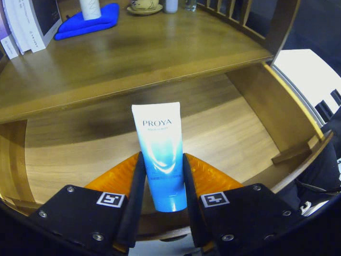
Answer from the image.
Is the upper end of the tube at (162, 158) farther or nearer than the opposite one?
nearer

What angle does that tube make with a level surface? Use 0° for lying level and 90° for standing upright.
25 degrees

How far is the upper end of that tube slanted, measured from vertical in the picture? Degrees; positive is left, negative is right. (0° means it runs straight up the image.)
9

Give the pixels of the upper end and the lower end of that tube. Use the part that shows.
(154, 102) and (171, 212)

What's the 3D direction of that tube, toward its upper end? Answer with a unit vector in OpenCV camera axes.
[-0.13, -0.99, -0.11]

